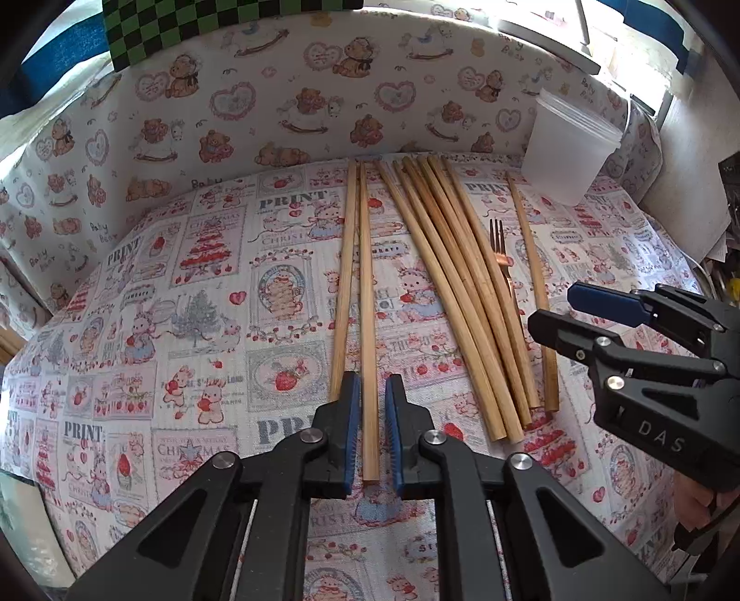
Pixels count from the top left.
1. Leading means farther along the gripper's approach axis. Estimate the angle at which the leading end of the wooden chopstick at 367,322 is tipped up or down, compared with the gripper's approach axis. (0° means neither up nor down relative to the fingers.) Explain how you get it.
Ends: upper 363,161; lower 372,482
Axis, lower to upper (right, down, forward): x=-0.03, y=-0.82, z=0.57
Fingers: x=-0.02, y=-0.24, z=0.97
Result: 42 deg up
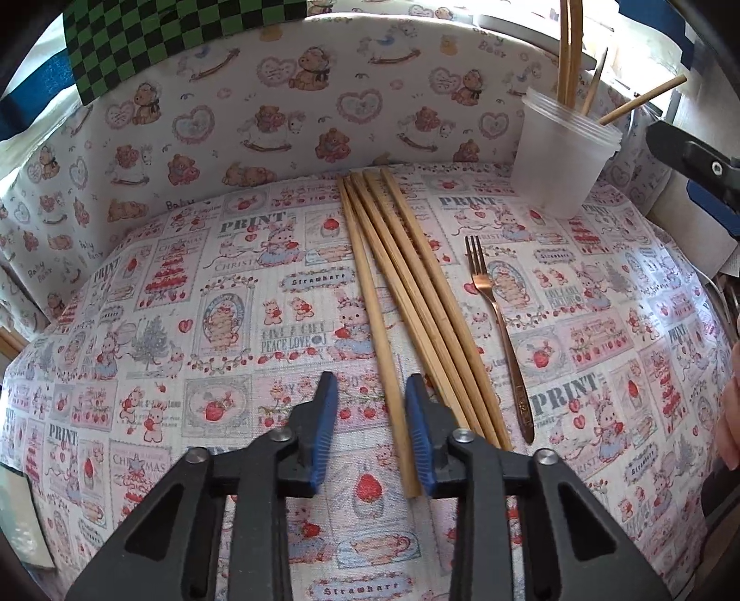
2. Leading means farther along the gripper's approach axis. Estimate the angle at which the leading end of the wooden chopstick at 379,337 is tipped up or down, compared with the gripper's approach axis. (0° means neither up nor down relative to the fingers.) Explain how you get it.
Ends: upper 341,176; lower 415,496
Axis, lower to upper (right, down, forward): x=-0.19, y=-0.81, z=0.56
Fingers: x=-0.02, y=-0.24, z=0.97
Result: 41 deg up
